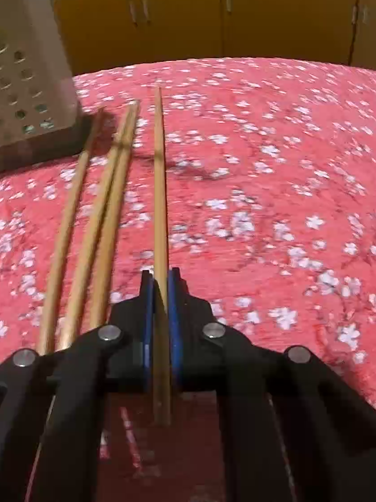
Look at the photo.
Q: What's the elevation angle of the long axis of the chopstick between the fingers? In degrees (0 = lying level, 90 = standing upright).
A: 2 degrees
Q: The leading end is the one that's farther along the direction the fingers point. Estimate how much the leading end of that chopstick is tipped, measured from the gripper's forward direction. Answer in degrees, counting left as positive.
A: 1
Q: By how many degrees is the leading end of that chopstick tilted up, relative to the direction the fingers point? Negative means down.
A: 35
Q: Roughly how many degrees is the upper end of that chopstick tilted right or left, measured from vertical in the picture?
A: Left by 1 degree
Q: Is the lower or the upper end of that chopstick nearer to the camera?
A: The lower end
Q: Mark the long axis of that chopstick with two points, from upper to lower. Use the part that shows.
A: x=158, y=85 and x=163, y=425
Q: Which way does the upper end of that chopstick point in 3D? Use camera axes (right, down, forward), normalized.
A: [-0.07, -0.85, 0.52]
